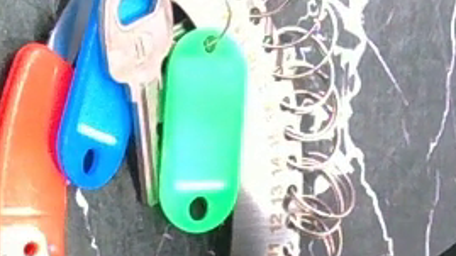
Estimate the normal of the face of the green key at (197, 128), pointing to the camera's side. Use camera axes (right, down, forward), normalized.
x=0.54, y=0.08, z=-0.84
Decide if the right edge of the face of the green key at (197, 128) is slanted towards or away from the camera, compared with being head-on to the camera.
away
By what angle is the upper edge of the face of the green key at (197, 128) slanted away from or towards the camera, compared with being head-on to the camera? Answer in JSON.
{"direction": "towards", "degrees": 5}
